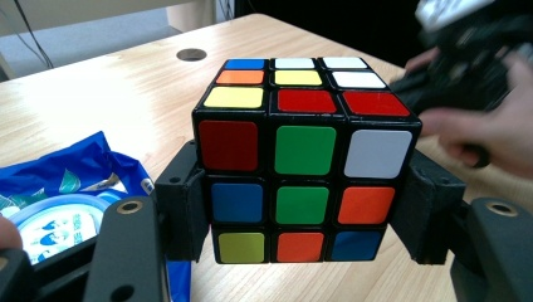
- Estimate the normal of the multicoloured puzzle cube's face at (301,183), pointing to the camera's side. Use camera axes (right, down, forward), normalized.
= x=-0.02, y=0.44, z=-0.90
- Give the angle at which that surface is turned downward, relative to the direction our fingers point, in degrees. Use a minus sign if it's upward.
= 9
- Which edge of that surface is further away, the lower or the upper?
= Lower.
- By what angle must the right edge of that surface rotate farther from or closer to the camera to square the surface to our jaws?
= Turn it farther from the camera by 1°.
